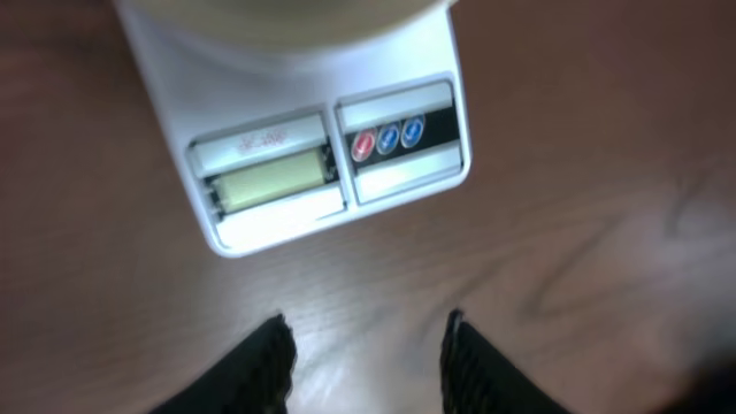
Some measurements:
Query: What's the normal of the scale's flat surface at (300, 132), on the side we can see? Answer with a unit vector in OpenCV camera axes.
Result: x=0.30, y=0.24, z=-0.92
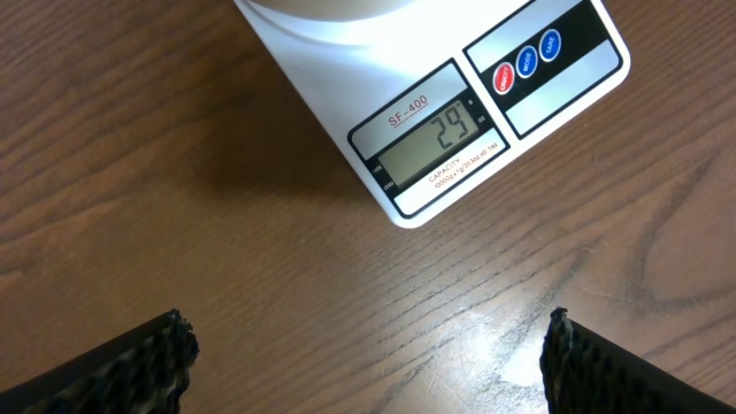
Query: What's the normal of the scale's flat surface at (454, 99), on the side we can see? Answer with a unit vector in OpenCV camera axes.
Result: x=0.03, y=0.12, z=-0.99
